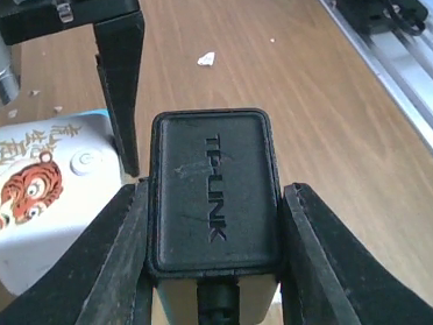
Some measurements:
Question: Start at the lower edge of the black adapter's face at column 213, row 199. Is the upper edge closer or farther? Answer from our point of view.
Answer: farther

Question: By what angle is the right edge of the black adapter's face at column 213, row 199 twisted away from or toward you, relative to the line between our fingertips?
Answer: away from me by 3°

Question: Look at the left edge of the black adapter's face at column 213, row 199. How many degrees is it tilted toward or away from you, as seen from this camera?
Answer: toward me by 2°

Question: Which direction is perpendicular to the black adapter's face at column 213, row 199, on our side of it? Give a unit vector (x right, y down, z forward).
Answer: (0.03, -0.47, -0.88)

